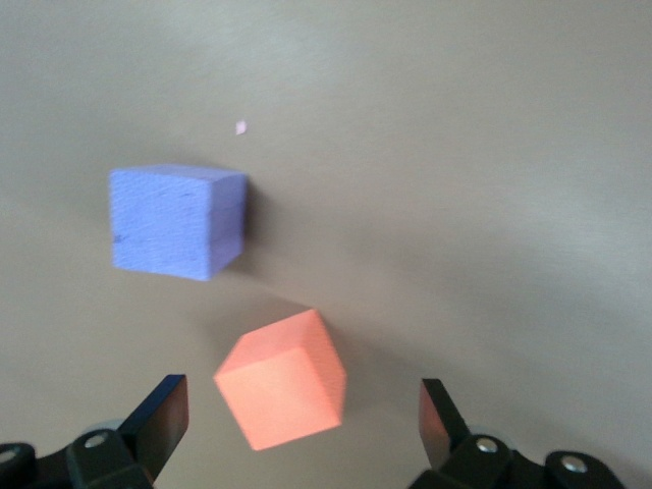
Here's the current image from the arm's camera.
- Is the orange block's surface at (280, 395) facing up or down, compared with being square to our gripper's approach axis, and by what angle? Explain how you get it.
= Normal (right, down, forward): (-0.11, 0.19, -0.98)
Fingers: (0.01, -0.08, 1.00)
Result: down by 7 degrees
